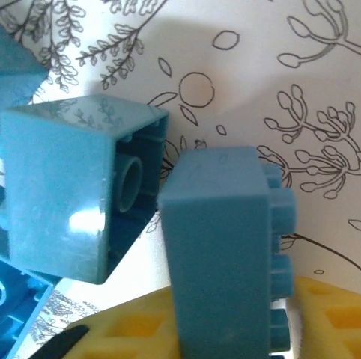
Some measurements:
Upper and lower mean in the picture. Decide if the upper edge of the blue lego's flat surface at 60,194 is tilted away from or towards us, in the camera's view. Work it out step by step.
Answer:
Normal (right, down, forward): (-0.26, 0.32, -0.91)
Result: Towards us
